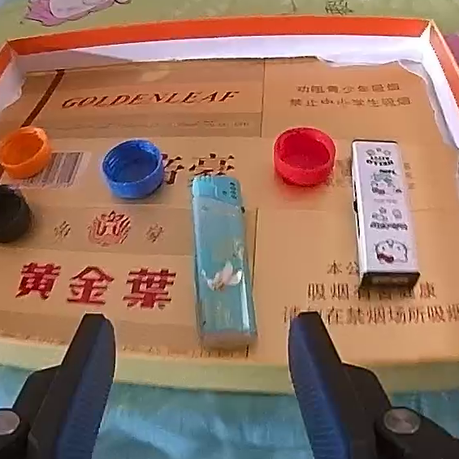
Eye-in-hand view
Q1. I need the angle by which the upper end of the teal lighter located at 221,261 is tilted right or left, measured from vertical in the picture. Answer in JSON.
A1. {"direction": "left", "degrees": 4}

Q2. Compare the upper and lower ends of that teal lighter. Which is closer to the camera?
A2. the lower end

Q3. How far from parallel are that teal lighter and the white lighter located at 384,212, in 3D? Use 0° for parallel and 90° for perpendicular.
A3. 11 deg

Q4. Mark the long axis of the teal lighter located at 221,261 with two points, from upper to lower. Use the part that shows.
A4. 215,173 and 227,349

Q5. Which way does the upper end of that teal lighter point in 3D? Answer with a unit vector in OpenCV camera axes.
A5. x=-0.07, y=-0.81, z=0.58

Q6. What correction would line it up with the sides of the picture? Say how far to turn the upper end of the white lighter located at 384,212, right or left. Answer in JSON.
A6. {"turn": "right", "degrees": 6}

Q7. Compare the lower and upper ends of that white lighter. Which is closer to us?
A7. the lower end

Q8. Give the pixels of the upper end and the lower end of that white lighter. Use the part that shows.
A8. 375,137 and 390,287

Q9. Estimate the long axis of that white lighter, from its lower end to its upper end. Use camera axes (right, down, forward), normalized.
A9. x=0.12, y=-0.80, z=0.58

